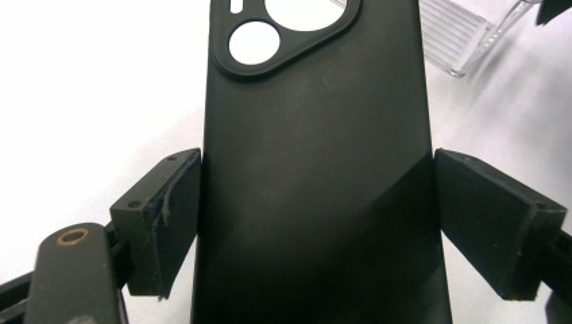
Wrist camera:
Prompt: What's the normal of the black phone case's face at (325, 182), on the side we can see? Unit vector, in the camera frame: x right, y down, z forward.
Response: x=-0.04, y=-0.19, z=-0.98

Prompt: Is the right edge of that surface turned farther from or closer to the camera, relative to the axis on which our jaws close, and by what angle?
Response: 2° closer to the camera

